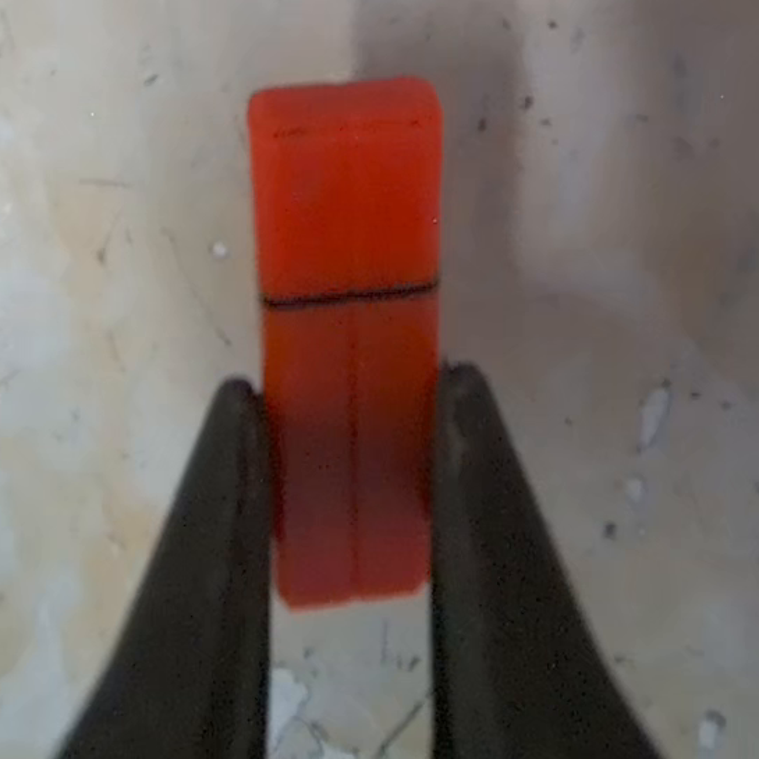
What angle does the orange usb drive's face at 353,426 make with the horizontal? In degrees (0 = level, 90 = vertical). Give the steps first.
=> Normal (right, down, forward): (0.17, 0.65, -0.74)
Up: (0.12, 0.60, -0.79)
Result: 5 degrees
